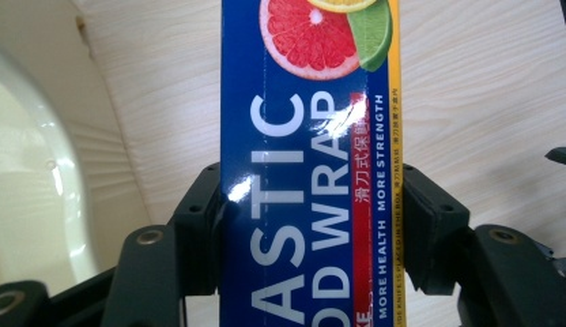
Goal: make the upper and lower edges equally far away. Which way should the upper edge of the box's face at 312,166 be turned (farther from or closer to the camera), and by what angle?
Turn it 3 degrees closer to the camera

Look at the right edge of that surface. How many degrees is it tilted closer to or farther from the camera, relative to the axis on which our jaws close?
1 degree farther

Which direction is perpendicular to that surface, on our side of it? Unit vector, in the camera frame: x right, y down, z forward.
(0.03, -0.07, -1.00)

